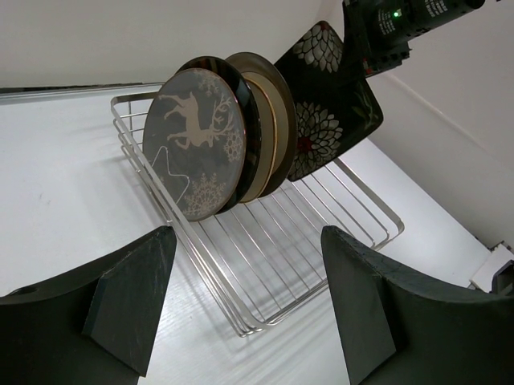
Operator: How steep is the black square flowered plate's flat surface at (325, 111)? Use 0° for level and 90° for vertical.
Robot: 82 deg
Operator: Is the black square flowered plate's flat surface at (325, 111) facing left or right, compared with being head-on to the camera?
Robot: left
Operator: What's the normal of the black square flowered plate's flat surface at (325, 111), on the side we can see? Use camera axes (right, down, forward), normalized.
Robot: [-0.68, 0.22, -0.70]
